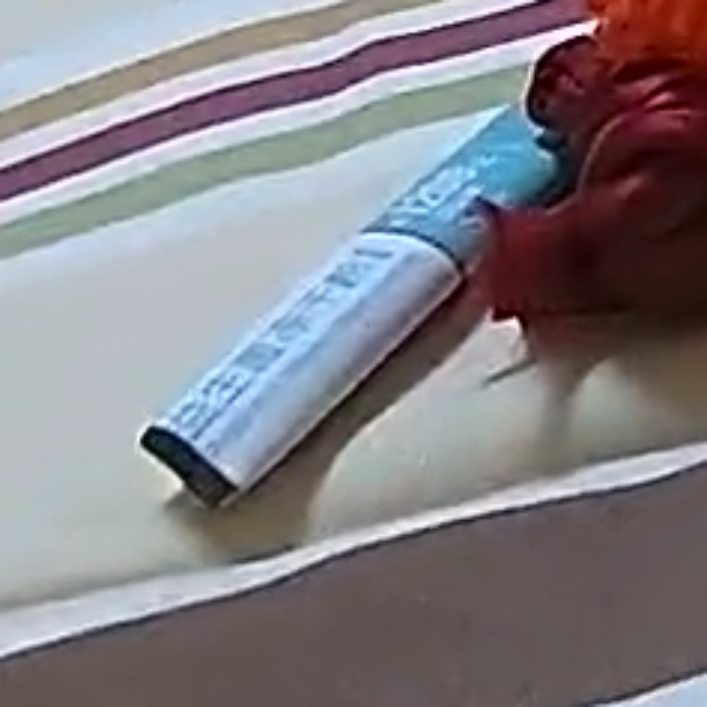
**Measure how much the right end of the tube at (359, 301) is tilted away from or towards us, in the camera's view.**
38 deg away.

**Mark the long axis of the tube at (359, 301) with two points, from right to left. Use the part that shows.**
(546, 120) and (176, 485)

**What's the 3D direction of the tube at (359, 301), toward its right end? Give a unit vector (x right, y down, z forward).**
x=0.57, y=-0.58, z=0.58

